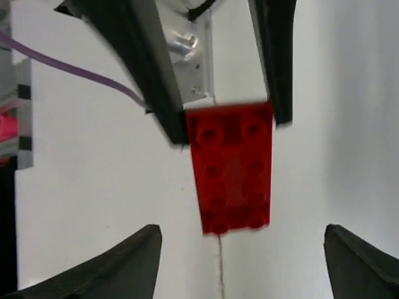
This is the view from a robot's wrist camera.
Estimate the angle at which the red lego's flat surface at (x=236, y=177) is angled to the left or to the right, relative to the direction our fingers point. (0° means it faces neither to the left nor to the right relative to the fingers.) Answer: 8 degrees to the right.
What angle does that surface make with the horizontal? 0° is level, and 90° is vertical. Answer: 57 degrees.
